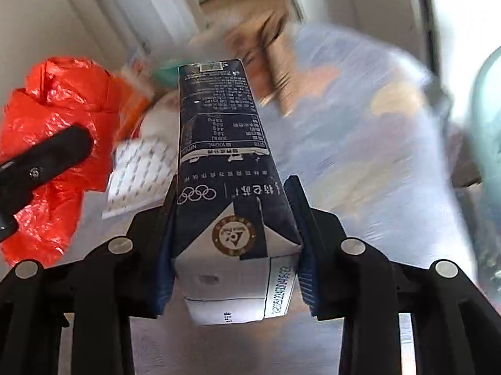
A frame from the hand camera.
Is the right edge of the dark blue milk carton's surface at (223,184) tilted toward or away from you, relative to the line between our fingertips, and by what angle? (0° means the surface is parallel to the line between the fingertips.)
Toward me by 3°

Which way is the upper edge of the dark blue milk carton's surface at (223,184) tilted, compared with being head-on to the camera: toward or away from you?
Away from me

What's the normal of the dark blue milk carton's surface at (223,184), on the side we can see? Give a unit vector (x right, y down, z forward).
x=-0.02, y=-0.67, z=-0.74

